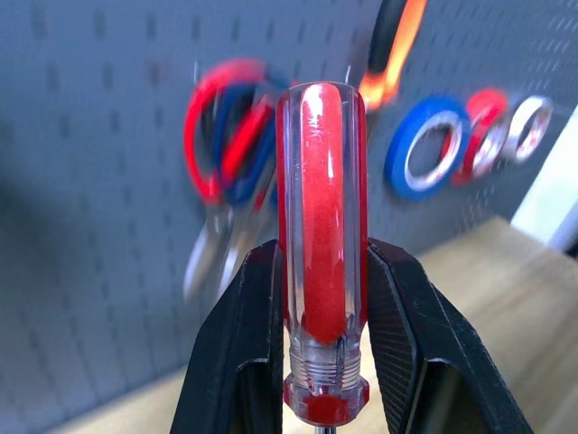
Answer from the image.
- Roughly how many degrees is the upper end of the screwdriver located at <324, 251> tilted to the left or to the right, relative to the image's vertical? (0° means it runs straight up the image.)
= left by 1 degree
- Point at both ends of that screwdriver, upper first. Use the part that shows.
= <322, 82> and <325, 433>
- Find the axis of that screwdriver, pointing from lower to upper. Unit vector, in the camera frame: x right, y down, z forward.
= (-0.02, -1.00, -0.04)
